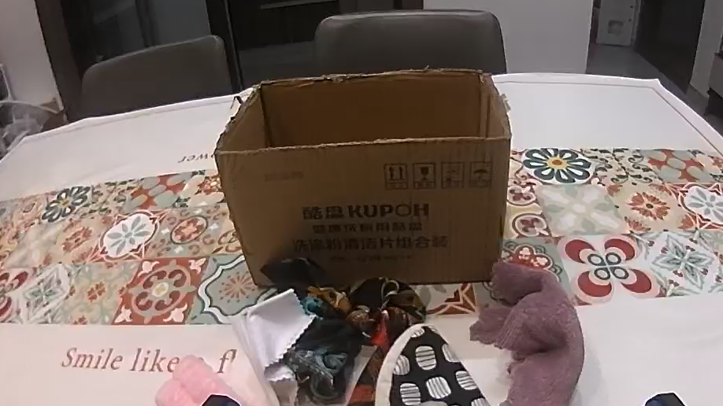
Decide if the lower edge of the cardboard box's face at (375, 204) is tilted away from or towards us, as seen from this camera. Away.
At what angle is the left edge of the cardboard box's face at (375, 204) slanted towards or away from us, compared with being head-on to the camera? Away by 5°.
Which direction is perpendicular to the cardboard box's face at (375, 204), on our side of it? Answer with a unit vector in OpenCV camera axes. x=-0.09, y=0.60, z=-0.80
